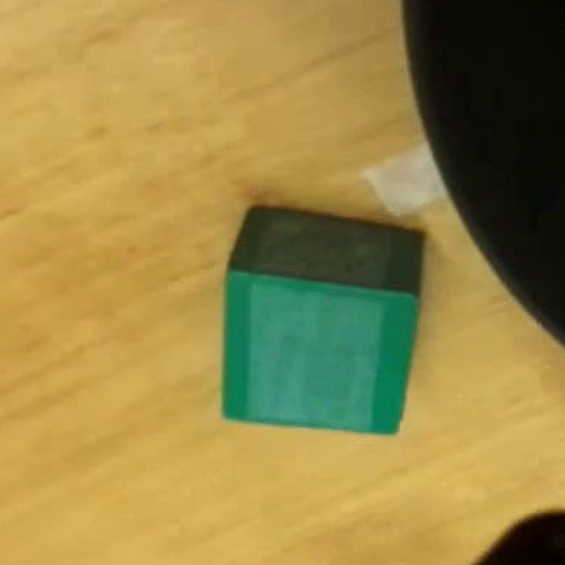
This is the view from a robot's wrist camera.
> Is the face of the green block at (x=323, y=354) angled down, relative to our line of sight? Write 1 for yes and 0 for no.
1
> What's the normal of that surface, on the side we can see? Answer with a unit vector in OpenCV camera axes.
[-0.13, 0.53, -0.84]
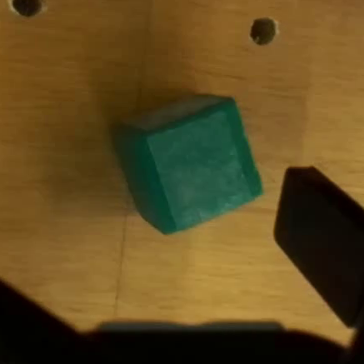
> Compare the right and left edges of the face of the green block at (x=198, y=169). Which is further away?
Right.
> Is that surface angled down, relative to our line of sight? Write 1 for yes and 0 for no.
1
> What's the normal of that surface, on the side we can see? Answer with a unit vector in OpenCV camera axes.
[0.39, 0.18, -0.90]
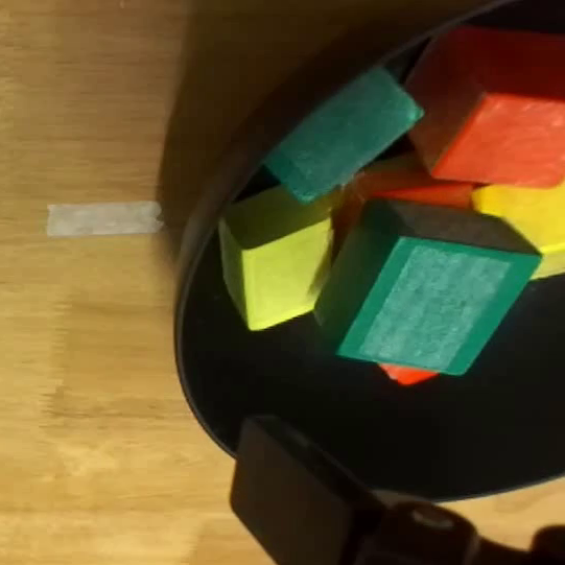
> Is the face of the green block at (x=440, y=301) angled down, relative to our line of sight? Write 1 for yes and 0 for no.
1
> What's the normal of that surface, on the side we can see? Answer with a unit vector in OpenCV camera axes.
[0.26, 0.50, -0.82]
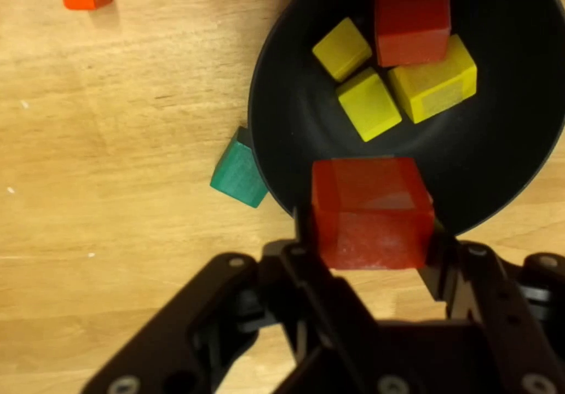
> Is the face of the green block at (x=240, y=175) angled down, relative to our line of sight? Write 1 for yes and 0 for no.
1
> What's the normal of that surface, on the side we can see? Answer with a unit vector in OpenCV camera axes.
[0.03, 0.49, -0.87]
